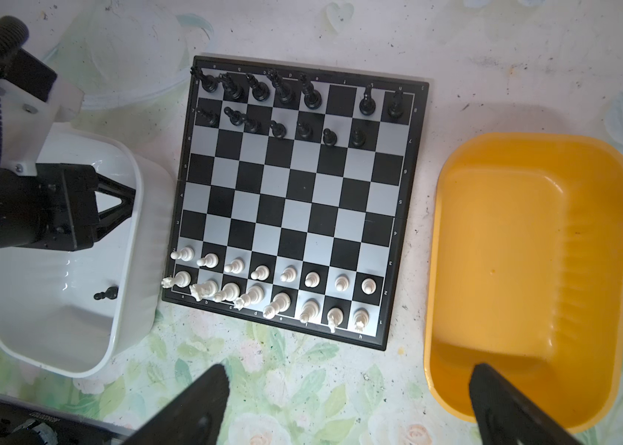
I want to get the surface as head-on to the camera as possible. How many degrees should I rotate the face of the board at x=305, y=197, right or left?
turn it 16 deg right
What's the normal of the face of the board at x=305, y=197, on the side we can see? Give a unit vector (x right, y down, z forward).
(-0.25, -0.03, -0.97)
